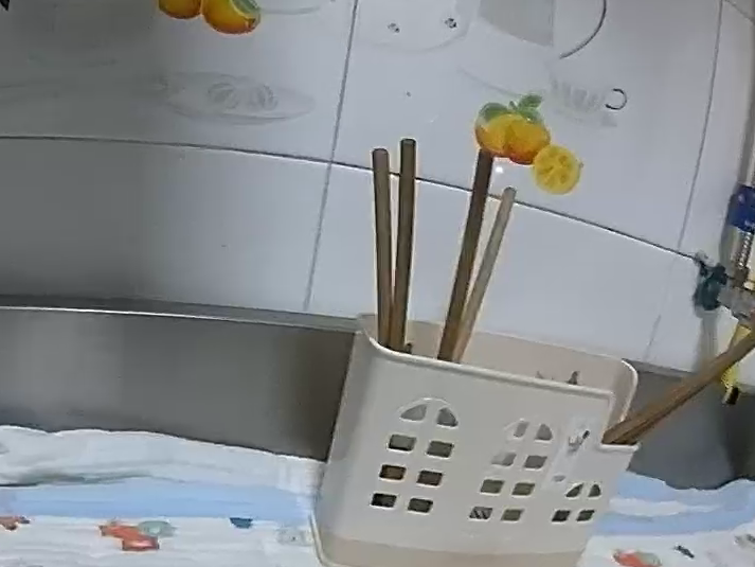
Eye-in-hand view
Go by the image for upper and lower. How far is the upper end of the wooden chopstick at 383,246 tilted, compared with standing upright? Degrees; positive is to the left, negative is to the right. 12
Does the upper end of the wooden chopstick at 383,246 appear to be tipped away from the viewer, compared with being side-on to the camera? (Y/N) N
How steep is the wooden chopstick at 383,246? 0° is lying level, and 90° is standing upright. 73°
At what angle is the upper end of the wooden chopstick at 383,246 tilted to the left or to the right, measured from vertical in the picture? 1° to the left
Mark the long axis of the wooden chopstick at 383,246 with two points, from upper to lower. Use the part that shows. 380,147 and 384,345
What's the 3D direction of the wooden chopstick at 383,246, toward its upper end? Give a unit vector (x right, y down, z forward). [0.00, -0.90, -0.43]
